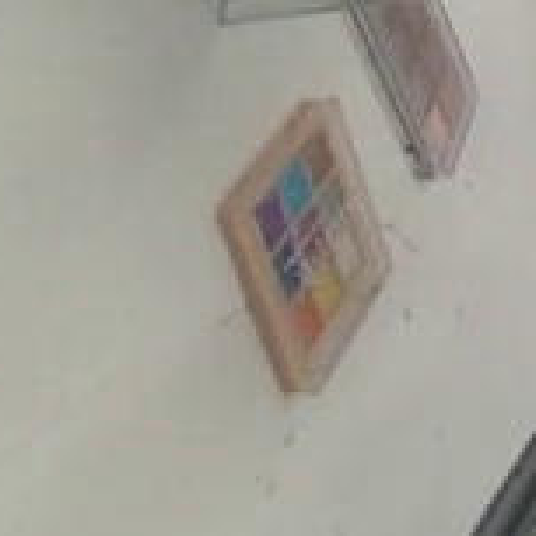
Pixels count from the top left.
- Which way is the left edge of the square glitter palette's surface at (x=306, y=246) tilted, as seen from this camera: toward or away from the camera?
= toward the camera
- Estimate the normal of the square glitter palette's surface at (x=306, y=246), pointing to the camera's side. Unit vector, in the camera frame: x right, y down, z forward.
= x=0.84, y=-0.04, z=-0.54
